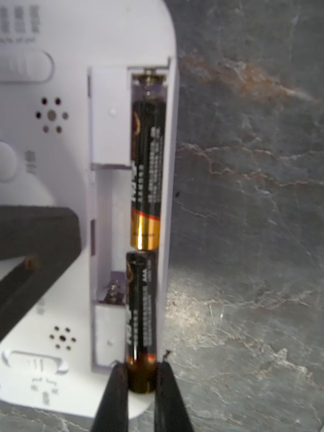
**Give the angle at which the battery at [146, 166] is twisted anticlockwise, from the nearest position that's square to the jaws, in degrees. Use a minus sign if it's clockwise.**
-1

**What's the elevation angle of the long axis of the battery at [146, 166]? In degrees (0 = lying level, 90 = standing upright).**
7 degrees

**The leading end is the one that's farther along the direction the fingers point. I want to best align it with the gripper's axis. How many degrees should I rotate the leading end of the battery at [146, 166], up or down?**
turn it 72 degrees down

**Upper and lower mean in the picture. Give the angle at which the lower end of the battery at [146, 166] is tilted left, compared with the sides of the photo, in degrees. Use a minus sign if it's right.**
1

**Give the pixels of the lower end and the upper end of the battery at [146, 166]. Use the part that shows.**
[144, 250] and [148, 69]

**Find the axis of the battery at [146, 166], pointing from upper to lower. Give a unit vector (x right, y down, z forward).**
[-0.03, 1.00, 0.09]

